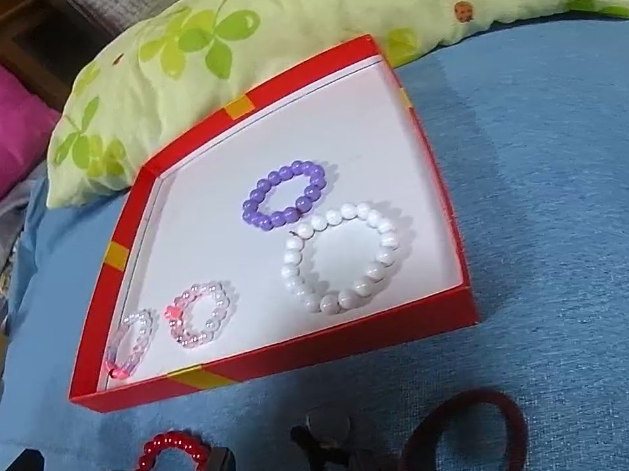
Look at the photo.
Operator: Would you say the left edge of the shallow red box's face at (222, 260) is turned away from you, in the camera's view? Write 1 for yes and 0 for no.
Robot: 1
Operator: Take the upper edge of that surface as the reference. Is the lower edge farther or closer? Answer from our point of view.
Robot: Closer
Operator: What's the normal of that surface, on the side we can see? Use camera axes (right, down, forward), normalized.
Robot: [-0.49, -0.58, -0.65]
